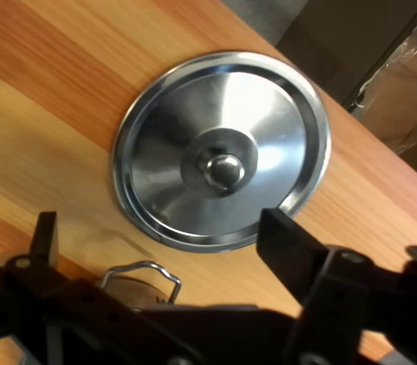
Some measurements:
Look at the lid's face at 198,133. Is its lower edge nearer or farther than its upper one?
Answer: Farther
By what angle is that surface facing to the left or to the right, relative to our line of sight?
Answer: 15° to the right
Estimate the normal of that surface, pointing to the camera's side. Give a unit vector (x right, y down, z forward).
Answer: x=0.27, y=0.38, z=-0.88
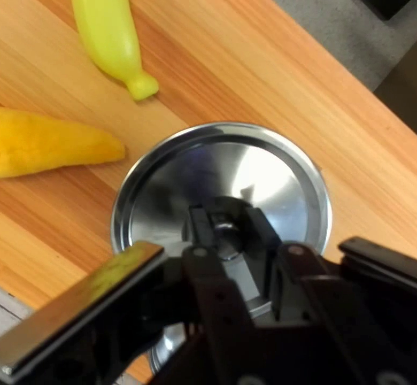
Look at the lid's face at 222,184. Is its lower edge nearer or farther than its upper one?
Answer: Farther
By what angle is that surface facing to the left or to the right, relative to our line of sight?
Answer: 7° to the right
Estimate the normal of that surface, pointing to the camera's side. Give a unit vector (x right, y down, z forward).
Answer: x=0.09, y=0.28, z=-0.95
